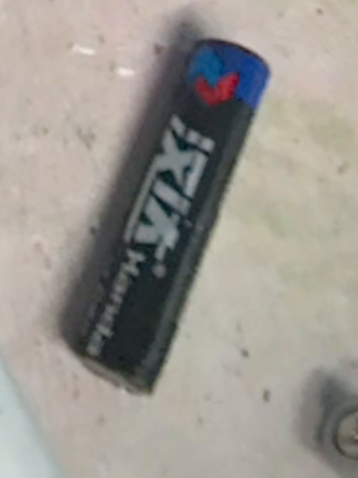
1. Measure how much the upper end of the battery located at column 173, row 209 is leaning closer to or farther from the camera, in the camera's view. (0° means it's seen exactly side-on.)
14 deg farther.
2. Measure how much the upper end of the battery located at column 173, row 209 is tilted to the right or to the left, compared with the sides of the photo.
21 deg right.
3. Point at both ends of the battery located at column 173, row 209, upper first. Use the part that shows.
column 237, row 44 and column 108, row 377
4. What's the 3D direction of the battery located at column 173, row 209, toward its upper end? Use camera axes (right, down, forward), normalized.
x=0.39, y=-0.90, z=0.21
